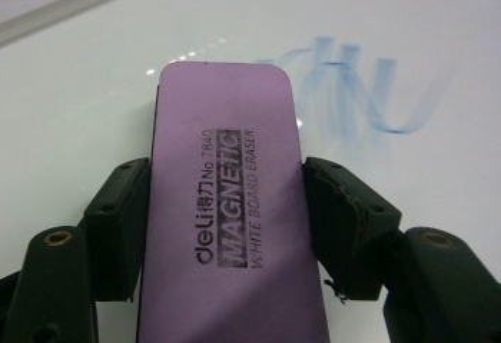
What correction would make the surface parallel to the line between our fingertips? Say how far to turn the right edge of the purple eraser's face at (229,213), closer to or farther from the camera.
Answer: Turn it 2 deg closer to the camera
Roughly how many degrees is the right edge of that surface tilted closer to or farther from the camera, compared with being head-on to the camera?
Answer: 8 deg farther
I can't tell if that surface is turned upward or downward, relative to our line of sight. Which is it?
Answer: Up
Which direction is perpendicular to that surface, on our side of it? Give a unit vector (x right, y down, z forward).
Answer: x=0.18, y=-0.42, z=-0.89
